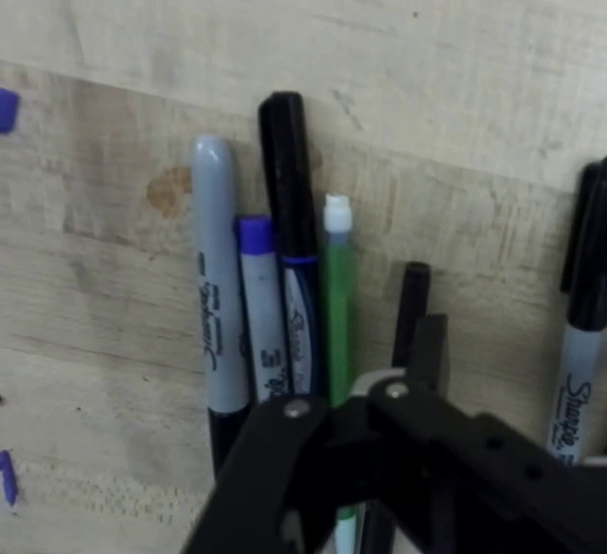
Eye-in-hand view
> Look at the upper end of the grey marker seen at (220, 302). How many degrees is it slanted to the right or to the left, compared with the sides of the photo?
To the left by 4 deg.
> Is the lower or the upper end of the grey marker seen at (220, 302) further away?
The lower end.
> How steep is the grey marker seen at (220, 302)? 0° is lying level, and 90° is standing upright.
3 deg.
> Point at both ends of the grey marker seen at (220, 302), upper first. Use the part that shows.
(208, 135) and (233, 470)
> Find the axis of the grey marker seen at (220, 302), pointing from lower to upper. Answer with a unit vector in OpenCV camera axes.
(-0.02, -0.94, -0.34)
